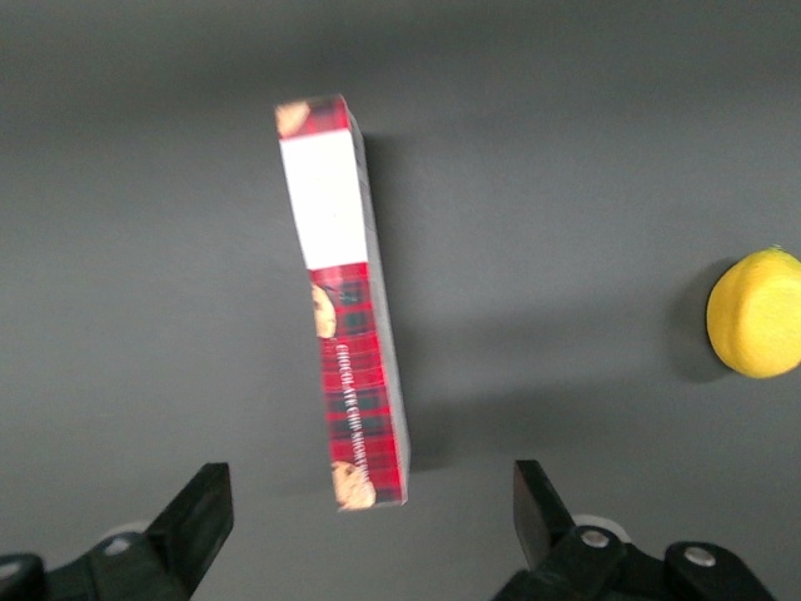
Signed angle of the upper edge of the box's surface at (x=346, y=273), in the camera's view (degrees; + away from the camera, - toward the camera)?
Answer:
-2
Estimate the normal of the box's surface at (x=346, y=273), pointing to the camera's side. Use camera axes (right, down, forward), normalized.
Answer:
x=-0.02, y=0.08, z=-1.00
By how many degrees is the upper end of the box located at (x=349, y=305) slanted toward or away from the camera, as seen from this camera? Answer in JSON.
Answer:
{"direction": "toward", "degrees": 5}
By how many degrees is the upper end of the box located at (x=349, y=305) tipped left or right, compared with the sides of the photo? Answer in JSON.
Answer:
{"direction": "left", "degrees": 9}
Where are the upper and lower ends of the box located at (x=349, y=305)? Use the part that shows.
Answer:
(x=317, y=98) and (x=381, y=508)
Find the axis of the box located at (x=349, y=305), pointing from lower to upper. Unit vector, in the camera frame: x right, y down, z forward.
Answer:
x=-0.14, y=-0.99, z=-0.08
